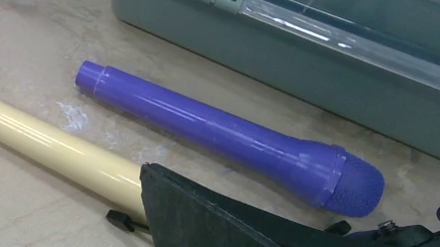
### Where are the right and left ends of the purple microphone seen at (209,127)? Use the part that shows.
(379,200) and (79,71)

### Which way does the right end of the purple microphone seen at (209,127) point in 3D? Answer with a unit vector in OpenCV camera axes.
x=0.92, y=0.40, z=0.02

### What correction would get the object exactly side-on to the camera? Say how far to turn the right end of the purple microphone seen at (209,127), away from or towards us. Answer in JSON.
{"turn": "none", "degrees": 0}

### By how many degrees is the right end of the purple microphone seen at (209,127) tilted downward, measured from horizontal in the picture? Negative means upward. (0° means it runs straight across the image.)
23

